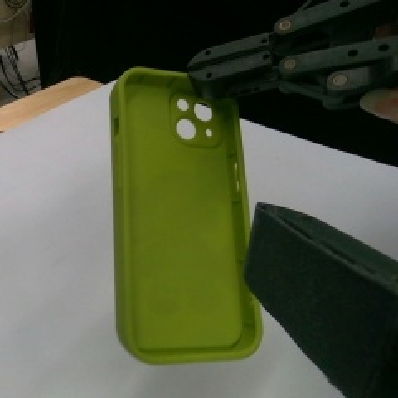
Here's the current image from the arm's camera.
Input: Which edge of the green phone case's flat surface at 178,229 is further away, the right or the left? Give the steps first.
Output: Normal (right, down, forward): (0.60, -0.22, -0.77)
Result: Right.
